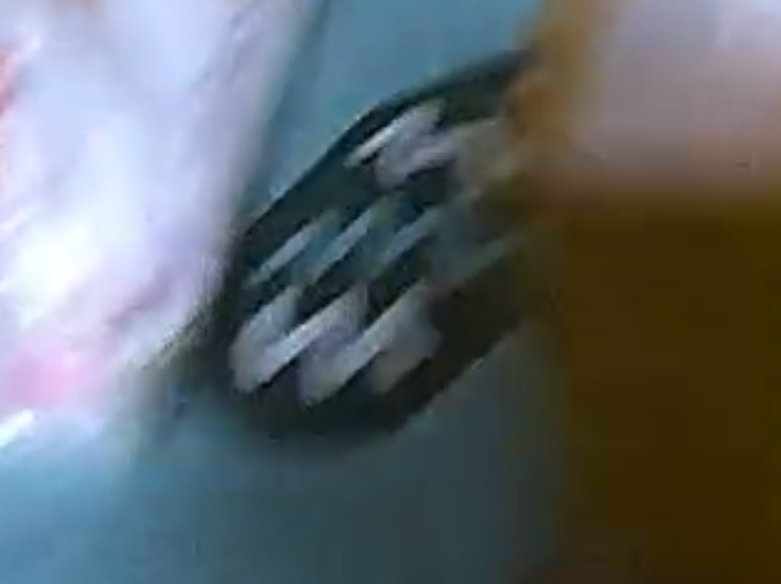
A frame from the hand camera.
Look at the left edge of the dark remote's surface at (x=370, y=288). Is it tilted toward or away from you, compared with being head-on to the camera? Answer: away
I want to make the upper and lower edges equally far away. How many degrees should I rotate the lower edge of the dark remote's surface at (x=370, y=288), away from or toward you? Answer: turn it 41° away from me
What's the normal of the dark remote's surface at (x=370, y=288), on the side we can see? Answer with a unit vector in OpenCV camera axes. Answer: (-0.35, -0.61, -0.71)
